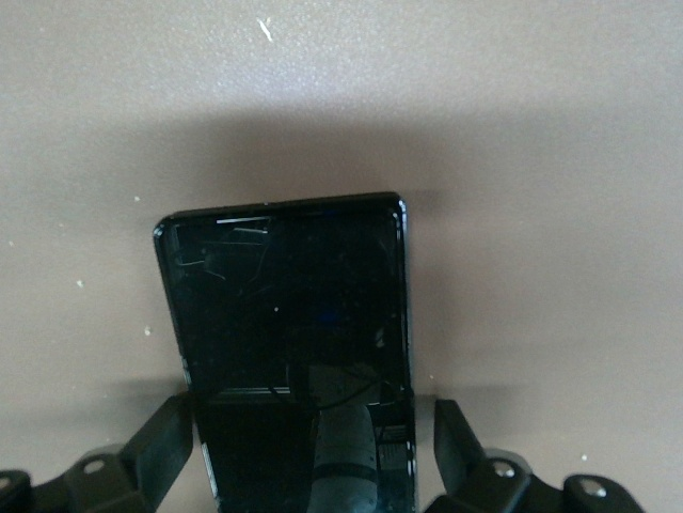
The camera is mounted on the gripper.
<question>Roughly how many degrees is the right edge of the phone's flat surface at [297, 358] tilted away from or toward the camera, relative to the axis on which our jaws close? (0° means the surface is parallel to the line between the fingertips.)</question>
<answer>0 degrees</answer>
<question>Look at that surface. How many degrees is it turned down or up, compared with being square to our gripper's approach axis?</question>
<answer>down by 10 degrees</answer>
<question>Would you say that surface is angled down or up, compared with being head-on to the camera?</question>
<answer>down</answer>
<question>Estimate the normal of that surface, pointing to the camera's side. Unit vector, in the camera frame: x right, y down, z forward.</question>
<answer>[0.01, 0.29, -0.96]</answer>
